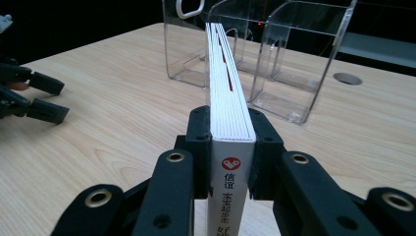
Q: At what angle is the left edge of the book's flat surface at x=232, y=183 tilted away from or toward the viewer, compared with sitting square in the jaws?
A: 1 degree toward the viewer
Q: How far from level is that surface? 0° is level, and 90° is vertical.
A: 81 degrees
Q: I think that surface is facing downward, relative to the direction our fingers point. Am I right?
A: Yes
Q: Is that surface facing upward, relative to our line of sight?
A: No
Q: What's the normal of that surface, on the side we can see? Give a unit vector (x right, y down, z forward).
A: [0.02, 0.49, -0.87]
